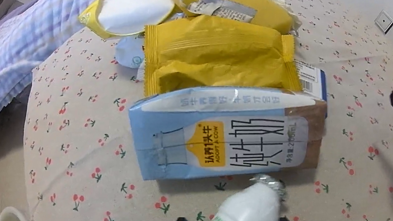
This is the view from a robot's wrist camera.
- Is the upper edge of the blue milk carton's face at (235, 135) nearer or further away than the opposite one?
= Nearer.
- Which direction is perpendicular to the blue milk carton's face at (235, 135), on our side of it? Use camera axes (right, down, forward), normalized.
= (-0.16, 0.10, -0.98)
